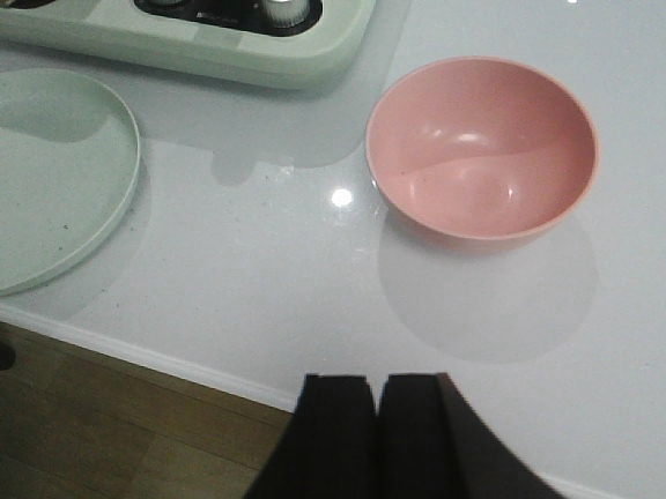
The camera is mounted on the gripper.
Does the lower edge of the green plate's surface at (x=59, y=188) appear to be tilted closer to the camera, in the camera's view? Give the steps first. Normal (right, down, forward): (-0.10, -0.47, -0.87)
Result: Yes.
